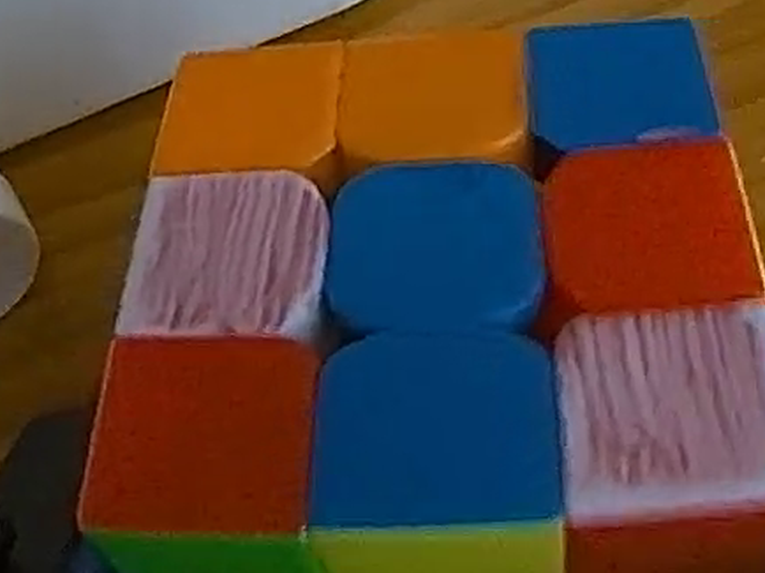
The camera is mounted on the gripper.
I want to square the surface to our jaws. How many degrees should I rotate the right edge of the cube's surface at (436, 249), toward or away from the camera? turn it away from the camera by 4 degrees
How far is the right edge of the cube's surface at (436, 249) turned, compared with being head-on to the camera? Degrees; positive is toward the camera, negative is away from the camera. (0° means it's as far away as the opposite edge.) 6
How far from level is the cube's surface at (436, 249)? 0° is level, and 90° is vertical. 7 degrees
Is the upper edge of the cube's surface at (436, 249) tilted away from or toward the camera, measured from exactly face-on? away
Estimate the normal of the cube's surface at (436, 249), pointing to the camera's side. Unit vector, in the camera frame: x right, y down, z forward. [-0.13, -0.55, -0.82]
